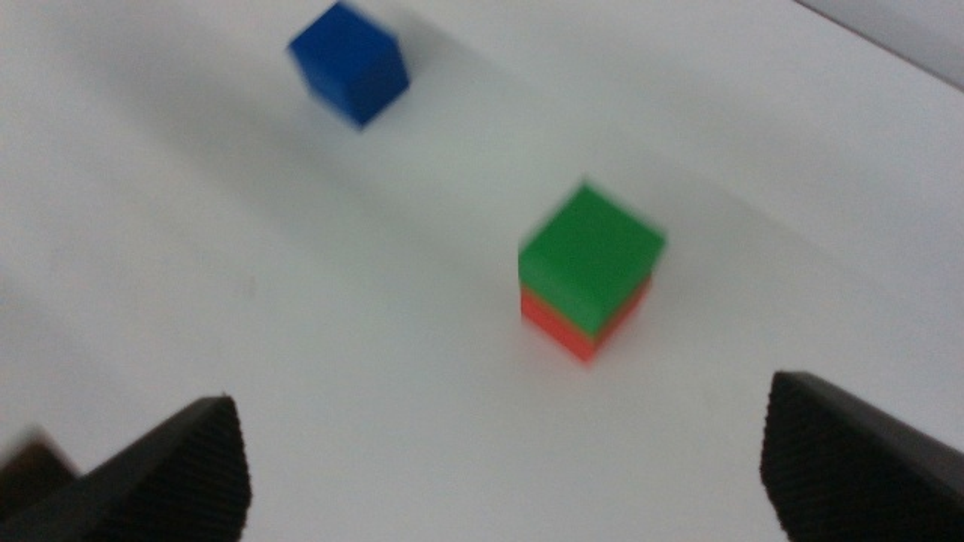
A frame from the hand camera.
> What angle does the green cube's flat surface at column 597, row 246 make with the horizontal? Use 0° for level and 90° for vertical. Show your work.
Normal (right, down, forward): (-0.10, -0.26, -0.96)
Up: (-0.03, -0.39, -0.92)
Result: 8°
